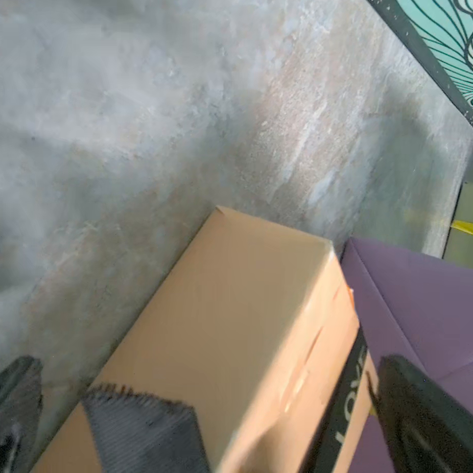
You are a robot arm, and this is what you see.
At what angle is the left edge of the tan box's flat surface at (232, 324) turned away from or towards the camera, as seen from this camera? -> Away from the camera by 30°.
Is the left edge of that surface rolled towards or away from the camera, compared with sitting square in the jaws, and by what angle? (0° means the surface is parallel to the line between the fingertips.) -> Away from the camera by 30°.
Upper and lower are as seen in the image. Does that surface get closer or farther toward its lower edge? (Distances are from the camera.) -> Closer.
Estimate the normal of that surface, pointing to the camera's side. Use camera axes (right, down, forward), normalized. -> (-0.45, -0.58, -0.68)
